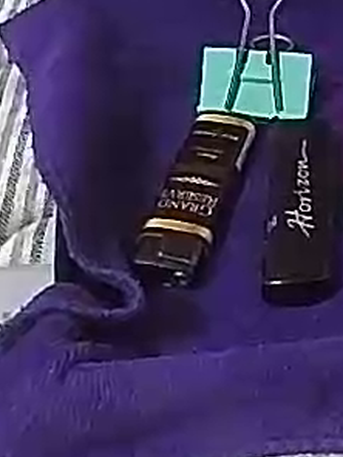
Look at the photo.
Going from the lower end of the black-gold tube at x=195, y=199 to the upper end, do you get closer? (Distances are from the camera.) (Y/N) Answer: N
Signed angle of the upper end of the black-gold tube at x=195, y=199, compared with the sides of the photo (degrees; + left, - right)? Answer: -24
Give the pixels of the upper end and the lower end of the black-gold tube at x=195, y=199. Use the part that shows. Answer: x=234, y=112 and x=157, y=287
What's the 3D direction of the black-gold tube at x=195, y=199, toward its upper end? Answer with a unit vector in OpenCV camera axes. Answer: x=0.31, y=-0.70, z=0.65
